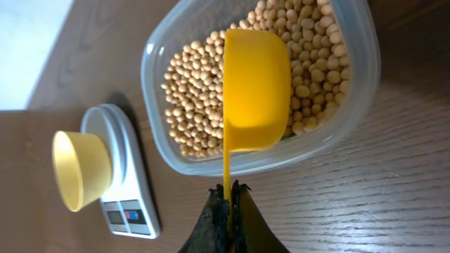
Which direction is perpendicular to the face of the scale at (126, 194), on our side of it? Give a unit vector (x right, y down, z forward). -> x=-0.60, y=0.22, z=-0.77
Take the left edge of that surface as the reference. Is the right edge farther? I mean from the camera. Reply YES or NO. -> NO
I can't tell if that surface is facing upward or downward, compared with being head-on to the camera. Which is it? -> downward
